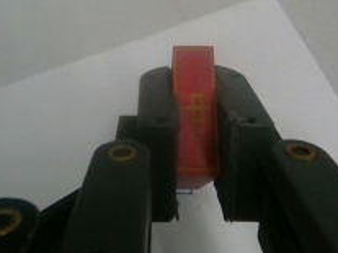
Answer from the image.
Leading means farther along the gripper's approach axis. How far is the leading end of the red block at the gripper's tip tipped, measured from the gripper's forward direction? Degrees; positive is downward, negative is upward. -52
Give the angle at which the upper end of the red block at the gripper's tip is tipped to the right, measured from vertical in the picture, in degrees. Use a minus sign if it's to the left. -3
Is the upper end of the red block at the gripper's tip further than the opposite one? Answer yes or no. yes
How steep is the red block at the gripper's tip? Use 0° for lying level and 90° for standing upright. 5°
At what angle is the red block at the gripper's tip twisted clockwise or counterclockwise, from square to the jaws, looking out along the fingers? counterclockwise by 2°
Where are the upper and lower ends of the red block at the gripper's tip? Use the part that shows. (x=192, y=45) and (x=200, y=188)
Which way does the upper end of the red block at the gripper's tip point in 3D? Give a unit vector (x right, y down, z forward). x=-0.03, y=-0.98, z=0.21
